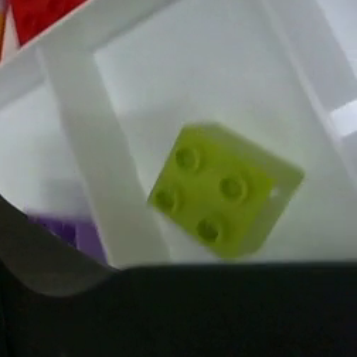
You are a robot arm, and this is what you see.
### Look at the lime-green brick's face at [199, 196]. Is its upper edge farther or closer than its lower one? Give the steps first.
Normal (right, down, forward): x=-0.48, y=0.15, z=-0.86
Result: Closer

